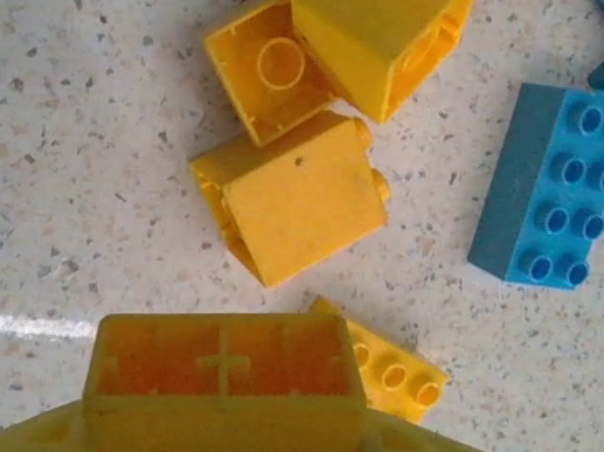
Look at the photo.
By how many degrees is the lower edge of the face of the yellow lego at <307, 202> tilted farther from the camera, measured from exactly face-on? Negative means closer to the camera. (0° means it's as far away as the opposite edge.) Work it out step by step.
Normal (right, down, forward): [0.40, 0.28, -0.87]
Result: 16
